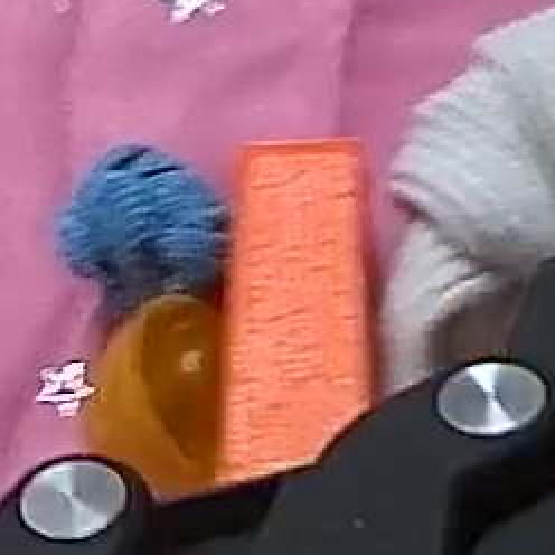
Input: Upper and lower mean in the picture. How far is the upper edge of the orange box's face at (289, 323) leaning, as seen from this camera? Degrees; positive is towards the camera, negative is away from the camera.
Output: -44
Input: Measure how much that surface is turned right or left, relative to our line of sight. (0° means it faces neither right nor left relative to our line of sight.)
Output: Left by 8 degrees
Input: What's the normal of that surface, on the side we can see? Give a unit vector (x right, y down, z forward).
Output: [-0.11, -0.71, -0.69]
